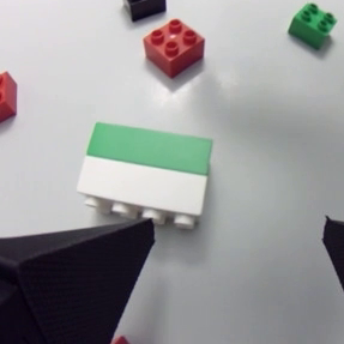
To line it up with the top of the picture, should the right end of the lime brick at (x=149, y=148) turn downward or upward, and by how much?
Turn it 9 deg up
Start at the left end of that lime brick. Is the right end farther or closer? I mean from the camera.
Closer
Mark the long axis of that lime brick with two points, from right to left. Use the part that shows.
(x=210, y=158) and (x=89, y=138)
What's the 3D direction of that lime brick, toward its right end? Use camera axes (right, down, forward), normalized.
x=0.98, y=0.16, z=-0.13
